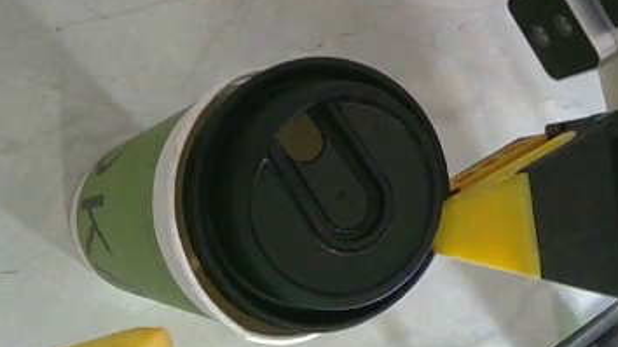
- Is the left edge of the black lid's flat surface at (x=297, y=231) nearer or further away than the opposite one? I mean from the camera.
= Nearer
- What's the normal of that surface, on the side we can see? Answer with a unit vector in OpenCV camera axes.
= [0.47, -0.05, -0.88]
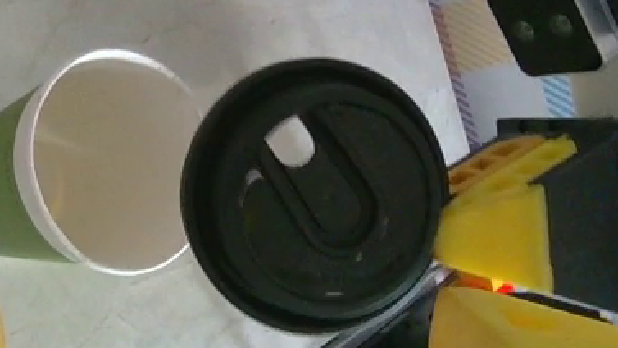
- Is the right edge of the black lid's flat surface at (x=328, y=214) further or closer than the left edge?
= Further
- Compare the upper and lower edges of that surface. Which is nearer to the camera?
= Upper
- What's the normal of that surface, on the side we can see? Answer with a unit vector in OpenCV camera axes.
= [0.31, 0.10, -0.95]
